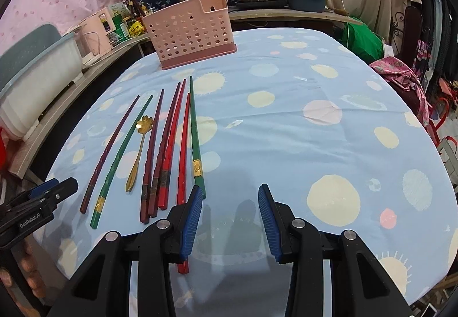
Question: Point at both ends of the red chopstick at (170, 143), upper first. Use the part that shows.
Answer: (185, 78) and (161, 209)

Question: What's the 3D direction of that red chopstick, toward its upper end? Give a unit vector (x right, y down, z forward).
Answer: [-0.09, -0.78, 0.62]

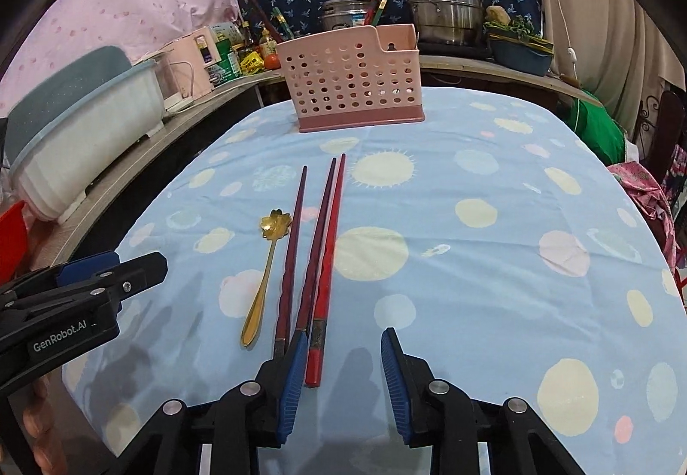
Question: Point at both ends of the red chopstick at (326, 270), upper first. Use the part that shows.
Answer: (344, 153) and (311, 387)

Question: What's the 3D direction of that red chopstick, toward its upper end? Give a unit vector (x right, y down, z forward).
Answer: [0.07, -0.69, 0.72]

